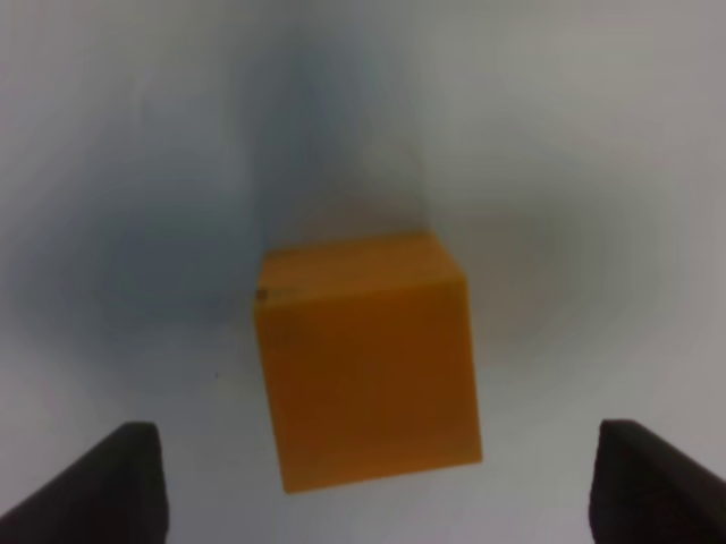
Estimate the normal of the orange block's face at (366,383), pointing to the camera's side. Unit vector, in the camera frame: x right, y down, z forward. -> [0.09, 0.22, -0.97]
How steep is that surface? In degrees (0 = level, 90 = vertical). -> 3°
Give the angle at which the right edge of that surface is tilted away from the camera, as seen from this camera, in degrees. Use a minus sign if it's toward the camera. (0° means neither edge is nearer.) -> 6
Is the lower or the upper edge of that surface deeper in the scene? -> the lower edge
